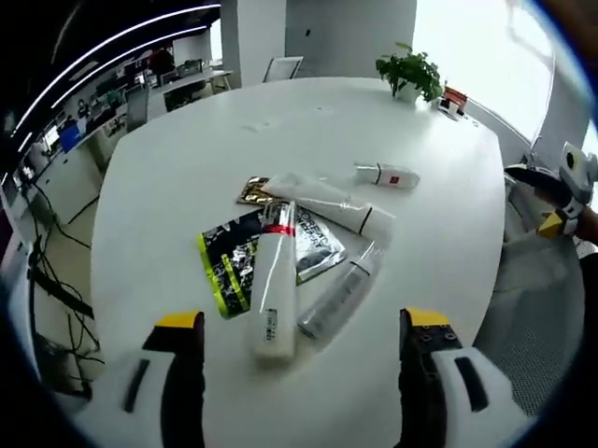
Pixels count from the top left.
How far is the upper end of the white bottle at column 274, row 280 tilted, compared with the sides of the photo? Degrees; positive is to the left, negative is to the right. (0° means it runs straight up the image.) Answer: -4
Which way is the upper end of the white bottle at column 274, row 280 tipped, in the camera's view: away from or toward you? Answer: away
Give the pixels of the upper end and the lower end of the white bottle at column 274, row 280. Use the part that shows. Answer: column 280, row 200 and column 270, row 360
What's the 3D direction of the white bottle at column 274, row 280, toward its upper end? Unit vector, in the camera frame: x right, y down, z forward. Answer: (0.01, -0.79, 0.61)
